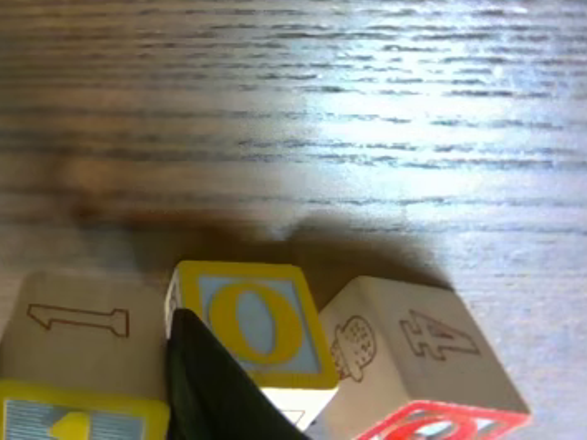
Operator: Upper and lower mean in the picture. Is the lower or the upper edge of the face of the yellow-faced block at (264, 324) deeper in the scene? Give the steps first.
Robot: Normal (right, down, forward): (0.28, -0.63, -0.73)
Result: the upper edge
